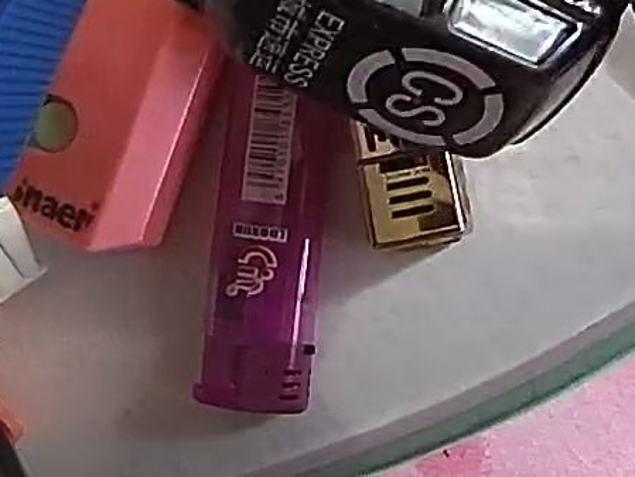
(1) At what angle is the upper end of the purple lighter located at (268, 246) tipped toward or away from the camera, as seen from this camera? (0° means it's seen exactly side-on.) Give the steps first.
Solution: Ends: upper (288, 76); lower (249, 413)
Axis, lower to upper (right, down, forward): [0.10, -0.99, -0.08]
Result: Toward by 6 degrees.
